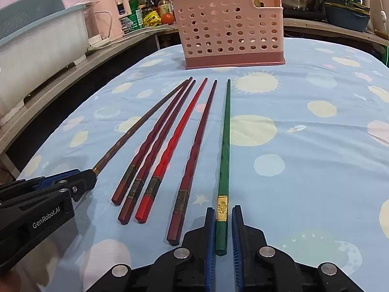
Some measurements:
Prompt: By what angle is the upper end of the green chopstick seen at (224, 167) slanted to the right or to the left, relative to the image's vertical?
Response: 3° right

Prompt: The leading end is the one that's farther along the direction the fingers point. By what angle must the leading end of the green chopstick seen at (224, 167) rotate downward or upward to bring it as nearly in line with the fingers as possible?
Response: turn it 32° down

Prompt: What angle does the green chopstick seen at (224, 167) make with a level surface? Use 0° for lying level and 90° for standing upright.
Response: 0°

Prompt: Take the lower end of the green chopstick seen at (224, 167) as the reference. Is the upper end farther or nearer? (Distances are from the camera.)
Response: farther

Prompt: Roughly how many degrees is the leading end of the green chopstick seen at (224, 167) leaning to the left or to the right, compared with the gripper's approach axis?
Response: 3° right

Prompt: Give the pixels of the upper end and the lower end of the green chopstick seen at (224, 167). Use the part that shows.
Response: (229, 79) and (219, 256)

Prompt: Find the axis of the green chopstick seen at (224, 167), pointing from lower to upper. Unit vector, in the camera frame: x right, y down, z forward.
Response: [0.15, -0.66, 0.74]

